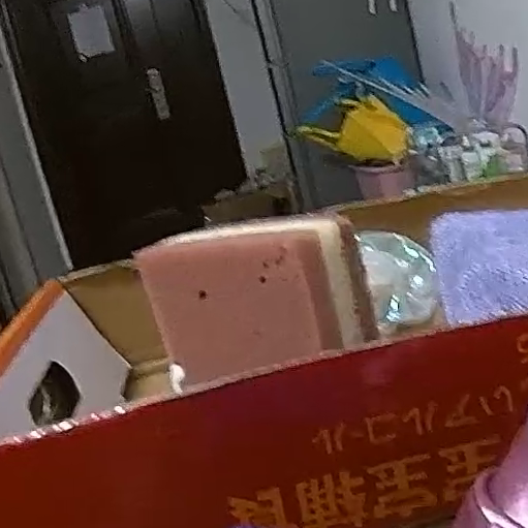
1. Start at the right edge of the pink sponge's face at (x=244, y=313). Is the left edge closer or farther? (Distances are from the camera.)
Farther.
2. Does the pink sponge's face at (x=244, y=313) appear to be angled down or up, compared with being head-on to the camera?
Down.
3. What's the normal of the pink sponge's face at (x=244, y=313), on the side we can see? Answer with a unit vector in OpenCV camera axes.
(-0.59, 0.23, -0.78)
